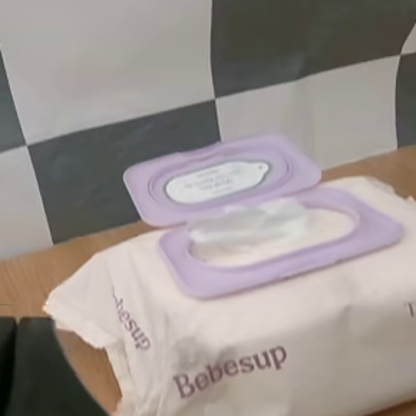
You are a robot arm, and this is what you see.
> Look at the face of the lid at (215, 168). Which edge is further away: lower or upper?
upper
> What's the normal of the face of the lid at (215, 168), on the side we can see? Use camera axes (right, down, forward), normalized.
[-0.02, -0.64, -0.77]
